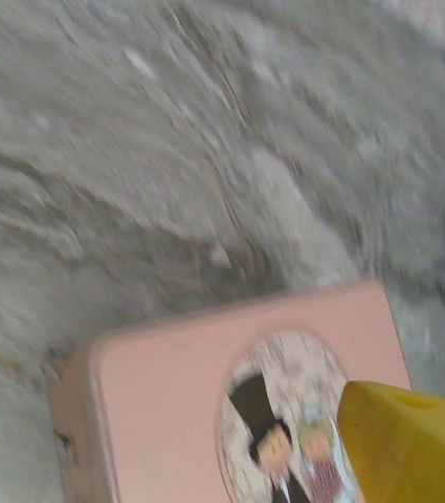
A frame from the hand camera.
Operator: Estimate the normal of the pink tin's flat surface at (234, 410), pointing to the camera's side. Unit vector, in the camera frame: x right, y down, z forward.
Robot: [0.64, -0.22, -0.74]
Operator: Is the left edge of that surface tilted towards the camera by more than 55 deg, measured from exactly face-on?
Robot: No.
